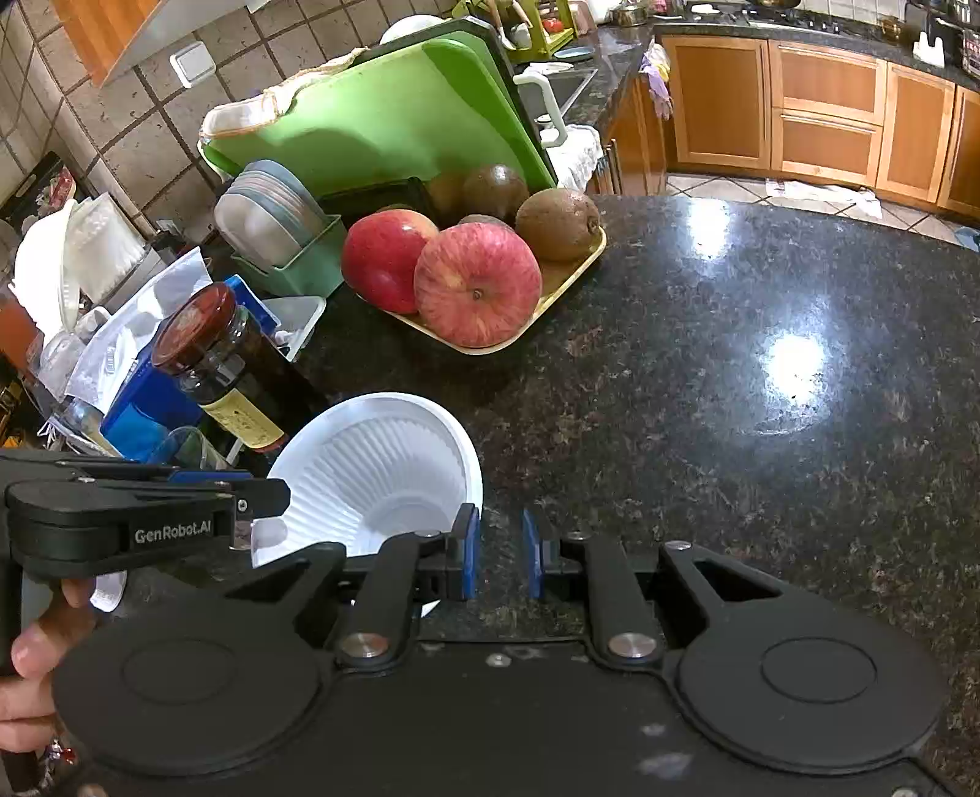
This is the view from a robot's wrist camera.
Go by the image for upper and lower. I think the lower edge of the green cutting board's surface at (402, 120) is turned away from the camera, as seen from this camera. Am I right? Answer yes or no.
yes
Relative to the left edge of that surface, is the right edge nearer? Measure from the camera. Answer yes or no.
yes
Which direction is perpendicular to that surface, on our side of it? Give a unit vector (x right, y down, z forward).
(-0.21, 0.96, -0.17)
